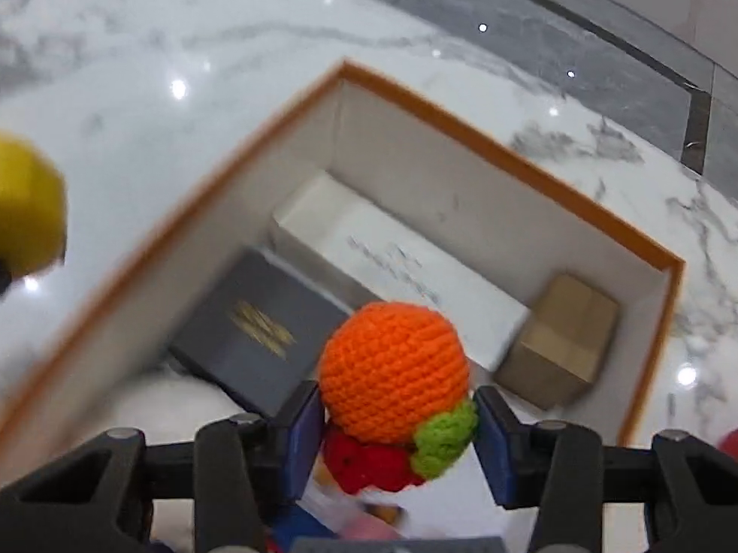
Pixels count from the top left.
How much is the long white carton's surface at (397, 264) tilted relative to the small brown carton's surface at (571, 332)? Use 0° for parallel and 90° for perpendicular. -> 7°.
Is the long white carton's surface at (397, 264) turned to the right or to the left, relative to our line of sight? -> To the right.
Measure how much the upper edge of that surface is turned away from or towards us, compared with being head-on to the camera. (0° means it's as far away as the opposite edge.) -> 32° away from us.
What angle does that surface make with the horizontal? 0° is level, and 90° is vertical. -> 4°.
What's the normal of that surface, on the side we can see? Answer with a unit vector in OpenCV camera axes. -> [0.20, -0.49, -0.85]
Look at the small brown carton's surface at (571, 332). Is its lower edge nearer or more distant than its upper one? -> Nearer.
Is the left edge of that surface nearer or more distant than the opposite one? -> Nearer.
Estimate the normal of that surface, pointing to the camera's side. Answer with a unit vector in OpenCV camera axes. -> [0.08, -0.49, -0.87]
